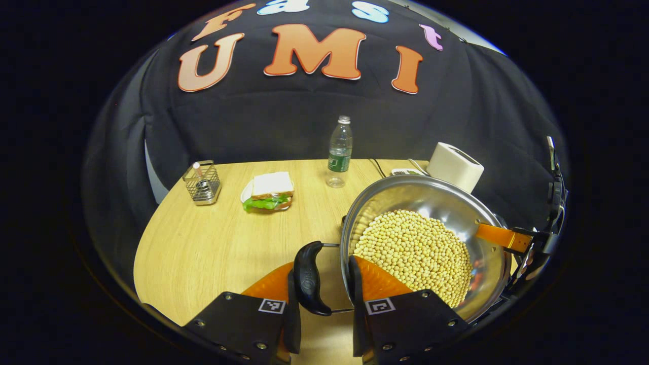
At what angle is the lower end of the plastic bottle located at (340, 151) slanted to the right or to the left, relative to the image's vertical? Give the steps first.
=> Ends: lower (335, 187); upper (344, 115)
Result: to the left by 7°
